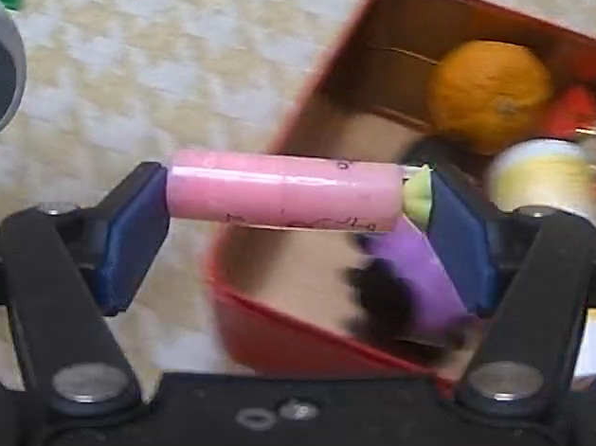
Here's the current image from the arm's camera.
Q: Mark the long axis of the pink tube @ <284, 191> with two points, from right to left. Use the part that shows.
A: <402, 198> and <167, 181>
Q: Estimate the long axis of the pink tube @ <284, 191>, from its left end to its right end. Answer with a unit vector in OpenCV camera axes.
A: x=1.00, y=0.07, z=0.01
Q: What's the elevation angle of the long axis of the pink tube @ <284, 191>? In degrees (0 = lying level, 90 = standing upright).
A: 0 degrees
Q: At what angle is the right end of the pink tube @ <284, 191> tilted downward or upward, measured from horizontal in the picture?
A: Downward by 4 degrees
